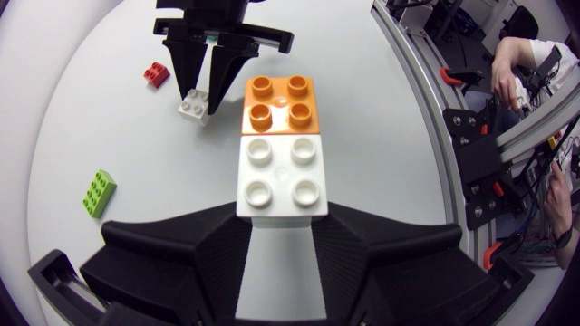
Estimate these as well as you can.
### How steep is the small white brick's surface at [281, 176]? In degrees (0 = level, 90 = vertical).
9°.

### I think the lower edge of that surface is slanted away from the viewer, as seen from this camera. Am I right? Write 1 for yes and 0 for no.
0

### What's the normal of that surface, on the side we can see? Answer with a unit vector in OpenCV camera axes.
x=0.02, y=-0.43, z=-0.90

